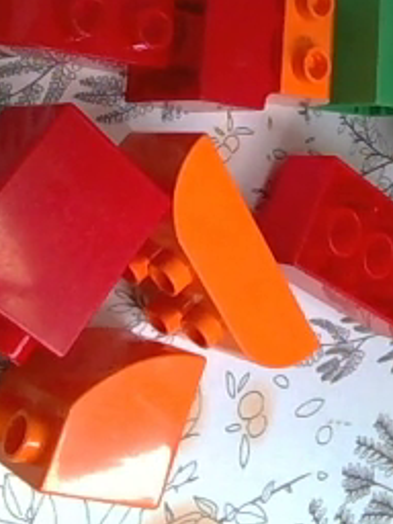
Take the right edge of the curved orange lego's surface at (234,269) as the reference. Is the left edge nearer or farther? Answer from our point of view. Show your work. Normal (right, down, forward): (0.57, 0.13, -0.81)
Result: nearer
